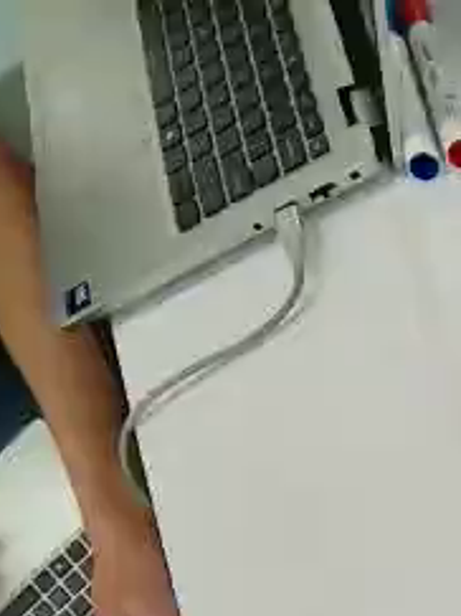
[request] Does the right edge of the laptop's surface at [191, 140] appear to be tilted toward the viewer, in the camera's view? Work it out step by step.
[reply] Normal (right, down, forward): [-0.63, -0.49, -0.60]
Result: Yes.
